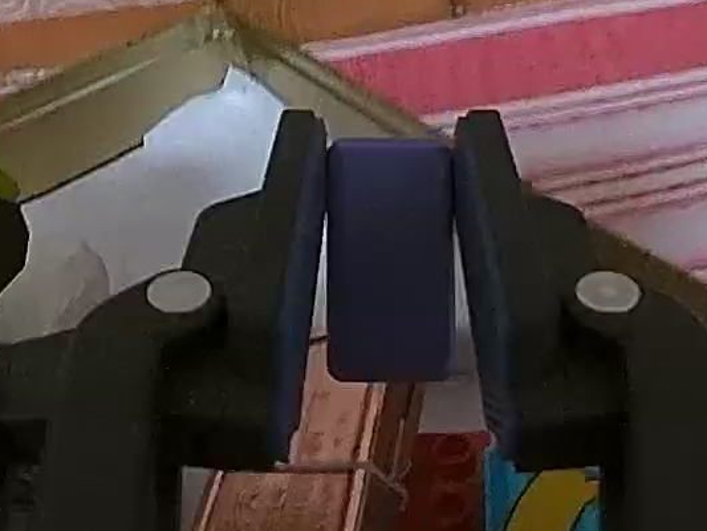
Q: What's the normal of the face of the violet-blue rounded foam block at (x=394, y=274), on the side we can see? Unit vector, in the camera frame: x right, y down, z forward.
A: x=-0.10, y=0.37, z=-0.92
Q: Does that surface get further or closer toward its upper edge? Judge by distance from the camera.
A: closer
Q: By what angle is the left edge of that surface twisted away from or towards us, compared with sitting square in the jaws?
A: 4° away
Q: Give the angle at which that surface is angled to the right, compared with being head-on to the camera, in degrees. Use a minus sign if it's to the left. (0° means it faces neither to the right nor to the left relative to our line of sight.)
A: -3
